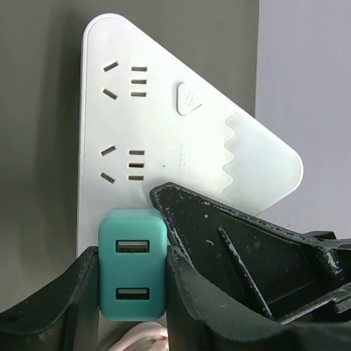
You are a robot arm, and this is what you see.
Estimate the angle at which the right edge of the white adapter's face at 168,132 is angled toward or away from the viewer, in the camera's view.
8 degrees away
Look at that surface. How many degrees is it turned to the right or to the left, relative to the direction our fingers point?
4 degrees right
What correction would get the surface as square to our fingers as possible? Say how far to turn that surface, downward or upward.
Turn it 43 degrees down
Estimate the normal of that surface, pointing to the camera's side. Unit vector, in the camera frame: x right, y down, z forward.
x=0.15, y=0.01, z=-0.99
